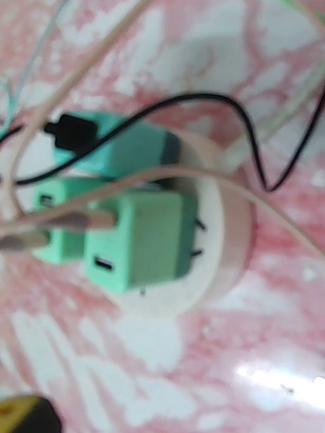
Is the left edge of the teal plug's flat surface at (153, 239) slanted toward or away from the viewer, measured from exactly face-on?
Toward
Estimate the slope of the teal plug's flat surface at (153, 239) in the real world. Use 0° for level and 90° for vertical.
89 deg
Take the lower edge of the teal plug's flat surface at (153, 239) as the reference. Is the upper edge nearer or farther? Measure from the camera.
Nearer
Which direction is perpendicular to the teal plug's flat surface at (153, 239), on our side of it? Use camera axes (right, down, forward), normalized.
[0.73, 0.20, -0.65]
